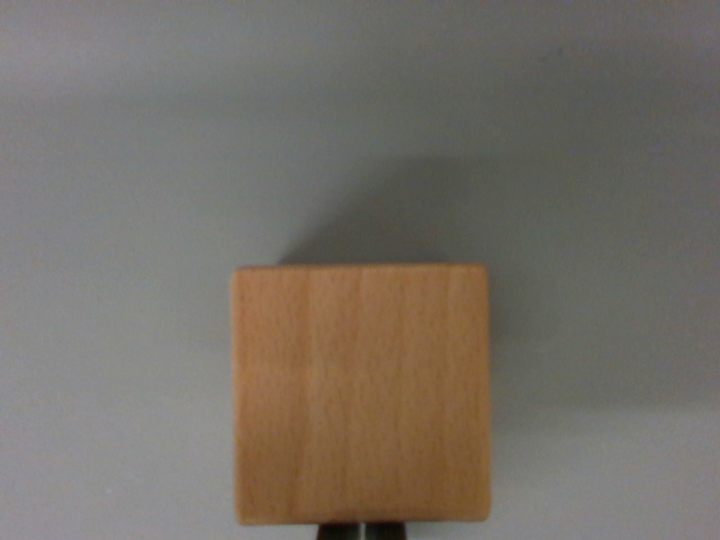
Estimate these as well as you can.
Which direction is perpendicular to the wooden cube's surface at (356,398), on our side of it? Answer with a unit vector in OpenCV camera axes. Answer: x=0.00, y=0.03, z=-1.00
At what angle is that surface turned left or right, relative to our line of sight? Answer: 0°
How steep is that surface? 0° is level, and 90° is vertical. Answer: 1°
